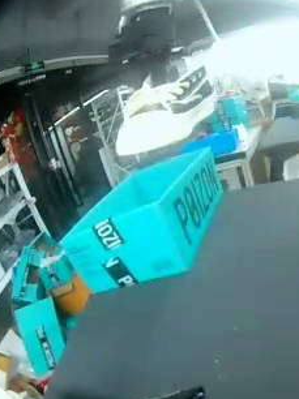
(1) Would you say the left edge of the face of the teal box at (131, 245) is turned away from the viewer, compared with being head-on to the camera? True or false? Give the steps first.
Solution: Normal (right, down, forward): x=-0.36, y=0.41, z=-0.84
Result: True.
